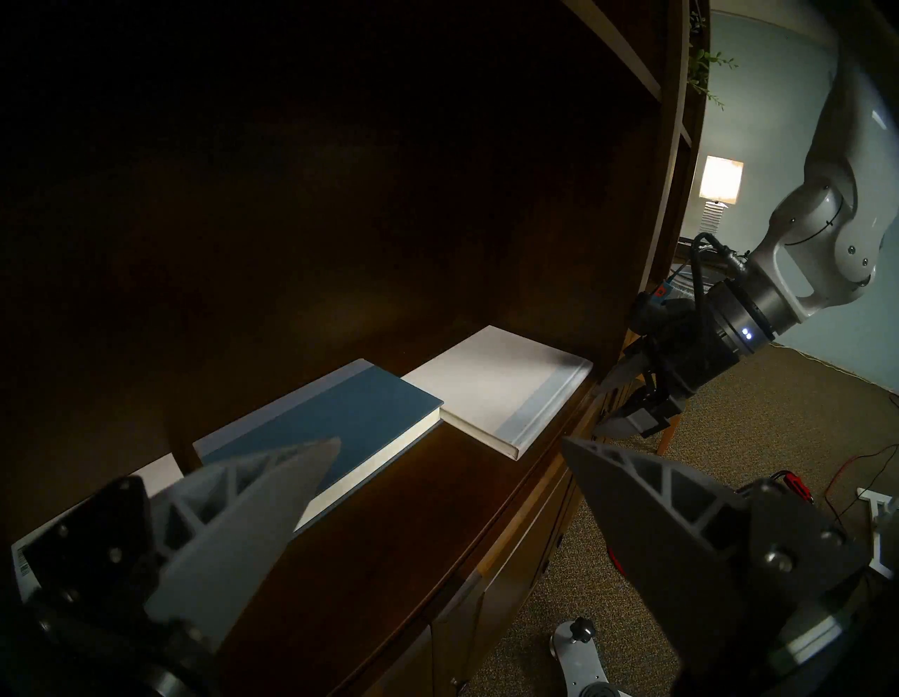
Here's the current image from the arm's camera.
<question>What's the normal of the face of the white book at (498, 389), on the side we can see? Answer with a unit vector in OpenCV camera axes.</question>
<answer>(0.03, -0.87, -0.50)</answer>
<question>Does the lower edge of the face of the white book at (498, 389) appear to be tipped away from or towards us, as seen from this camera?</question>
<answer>towards us</answer>
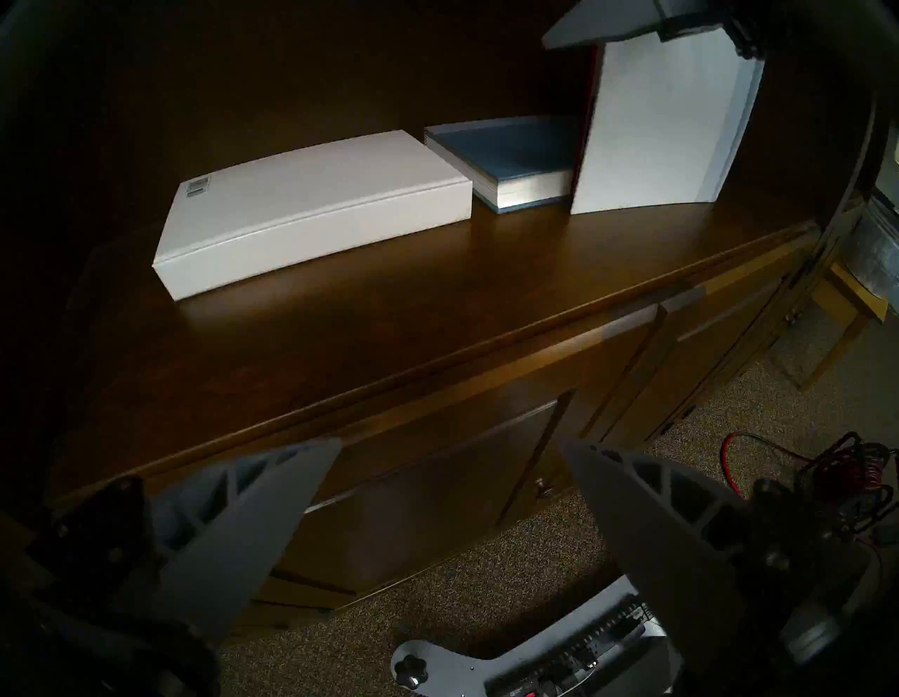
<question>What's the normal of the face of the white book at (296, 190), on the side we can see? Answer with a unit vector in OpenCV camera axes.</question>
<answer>(0.01, -0.64, -0.77)</answer>
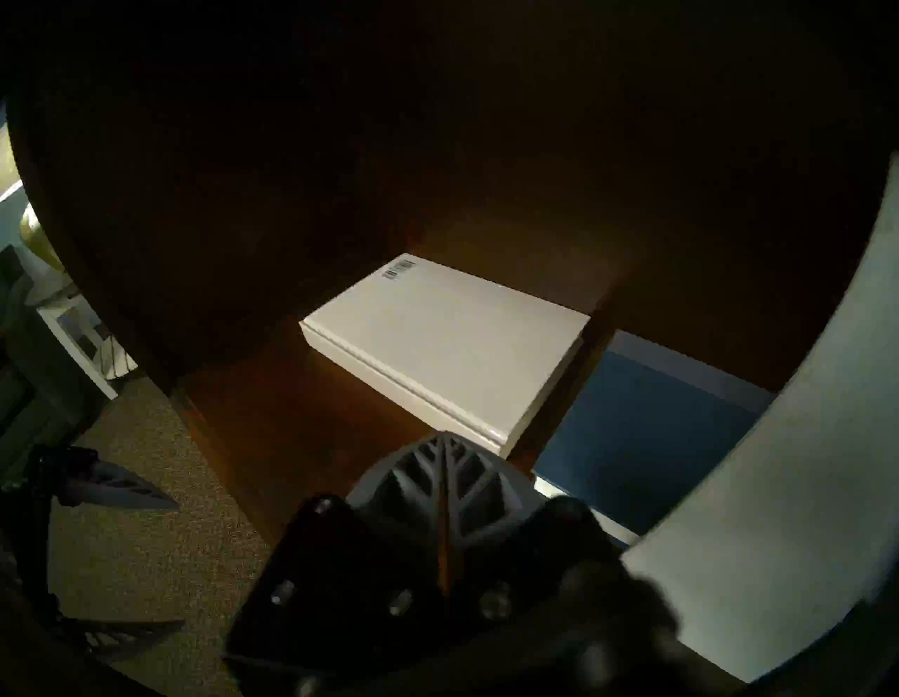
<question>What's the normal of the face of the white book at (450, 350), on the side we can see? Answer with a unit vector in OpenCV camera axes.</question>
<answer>(-0.08, -0.71, -0.70)</answer>
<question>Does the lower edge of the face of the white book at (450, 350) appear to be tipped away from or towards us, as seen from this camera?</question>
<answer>towards us</answer>
